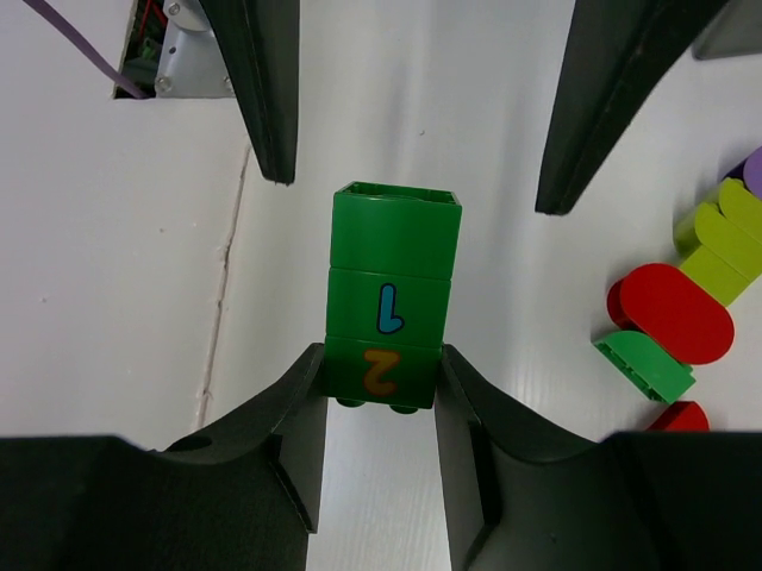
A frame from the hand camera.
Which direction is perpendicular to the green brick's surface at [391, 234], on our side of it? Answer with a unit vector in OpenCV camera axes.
(-0.09, 0.30, -0.95)

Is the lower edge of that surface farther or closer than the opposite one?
Farther.

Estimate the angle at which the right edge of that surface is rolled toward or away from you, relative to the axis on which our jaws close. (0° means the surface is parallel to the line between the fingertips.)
4° toward.

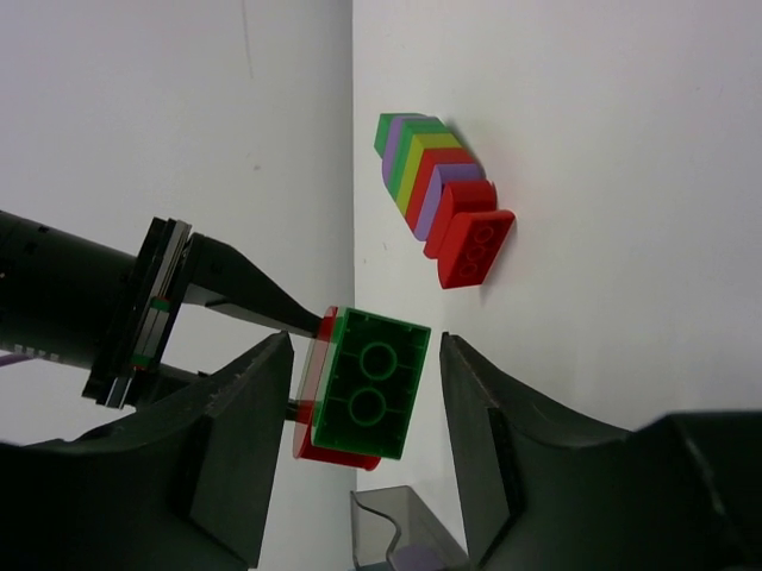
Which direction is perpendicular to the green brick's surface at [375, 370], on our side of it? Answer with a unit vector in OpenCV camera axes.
(0.21, 0.03, -0.98)

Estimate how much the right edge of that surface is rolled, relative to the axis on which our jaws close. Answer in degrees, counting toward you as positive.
-12

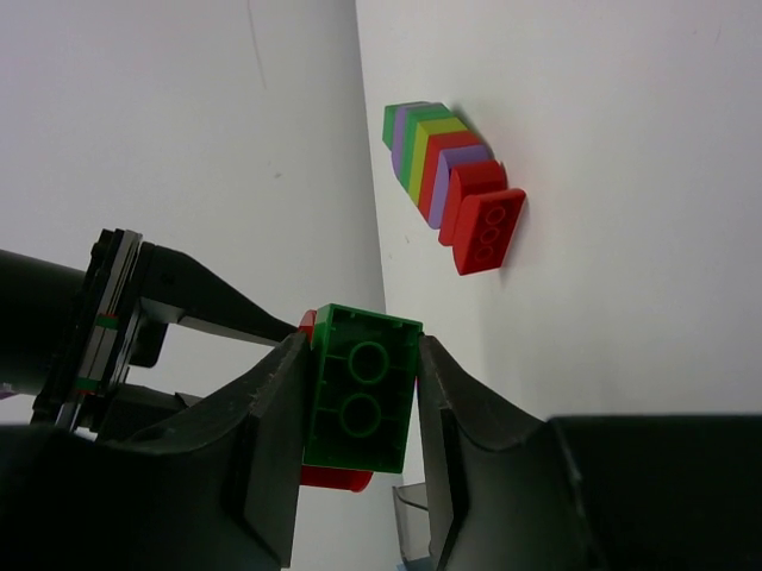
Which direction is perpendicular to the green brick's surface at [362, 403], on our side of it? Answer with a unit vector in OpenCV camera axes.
(0.25, -0.12, -0.96)

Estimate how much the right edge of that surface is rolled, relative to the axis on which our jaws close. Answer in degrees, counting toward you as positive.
-15

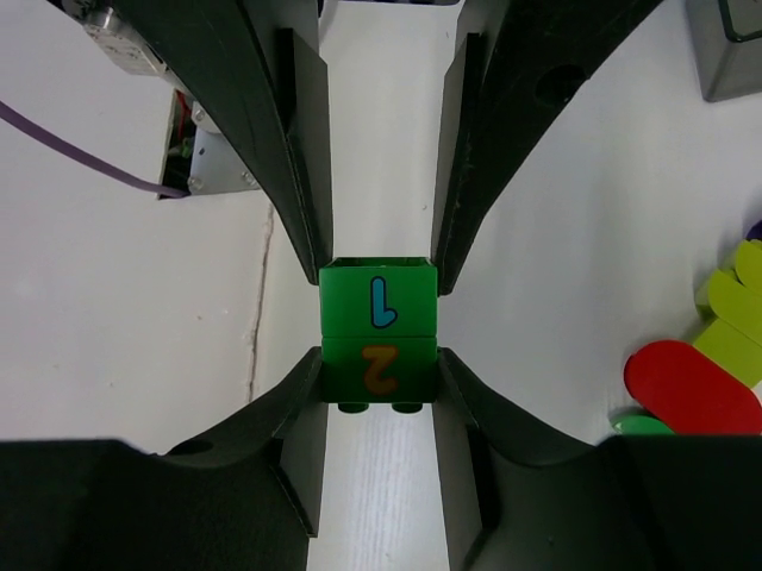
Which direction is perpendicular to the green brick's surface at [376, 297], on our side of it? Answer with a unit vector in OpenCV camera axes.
(-0.06, 0.12, -0.99)

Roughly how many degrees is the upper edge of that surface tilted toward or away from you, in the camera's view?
8° toward.

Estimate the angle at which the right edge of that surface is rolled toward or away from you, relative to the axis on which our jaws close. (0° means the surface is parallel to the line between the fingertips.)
3° toward.

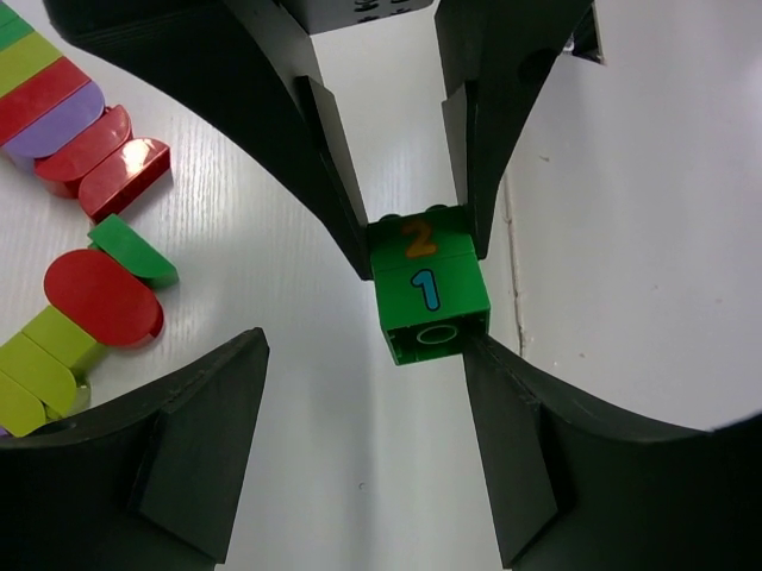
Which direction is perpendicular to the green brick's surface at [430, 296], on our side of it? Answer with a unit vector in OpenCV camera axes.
(-0.15, -0.47, -0.87)

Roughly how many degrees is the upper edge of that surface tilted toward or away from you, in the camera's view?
27° away.

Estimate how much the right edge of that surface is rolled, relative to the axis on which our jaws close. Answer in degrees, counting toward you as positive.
8

